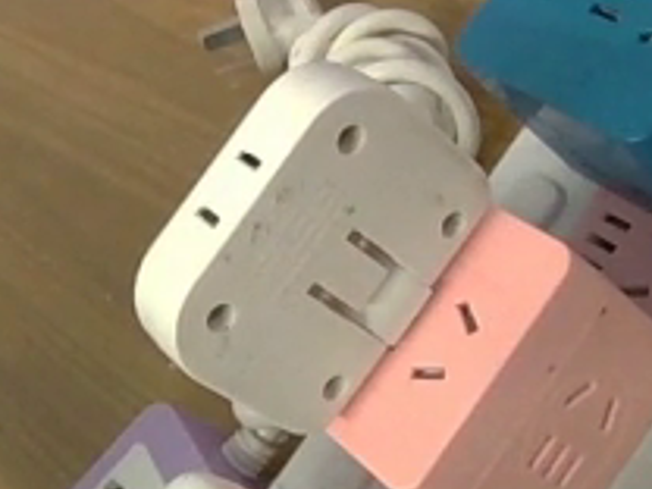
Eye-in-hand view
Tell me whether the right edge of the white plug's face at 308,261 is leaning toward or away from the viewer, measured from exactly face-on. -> Away.
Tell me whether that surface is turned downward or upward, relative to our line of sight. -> Down.
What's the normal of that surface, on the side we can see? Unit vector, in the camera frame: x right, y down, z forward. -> [0.57, 0.41, -0.71]
